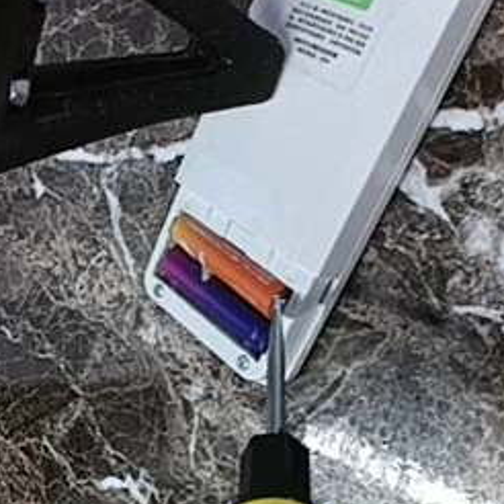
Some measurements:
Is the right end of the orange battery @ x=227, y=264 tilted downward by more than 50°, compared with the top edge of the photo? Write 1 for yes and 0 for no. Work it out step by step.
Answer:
Ends: right x=280, y=305; left x=174, y=224
Result: 0
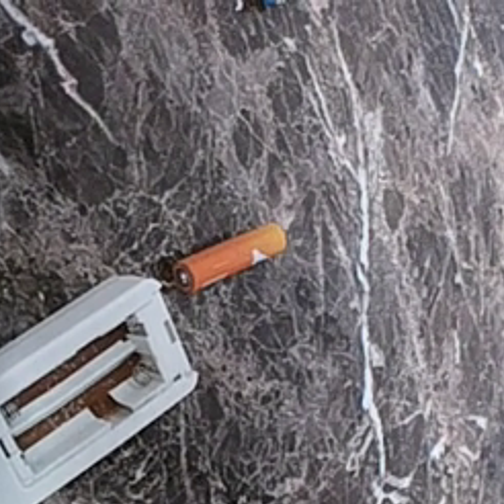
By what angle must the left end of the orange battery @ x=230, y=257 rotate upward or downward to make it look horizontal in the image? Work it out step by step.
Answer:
Ends: left x=174, y=281; right x=286, y=235
Result: Turn it upward by 22°
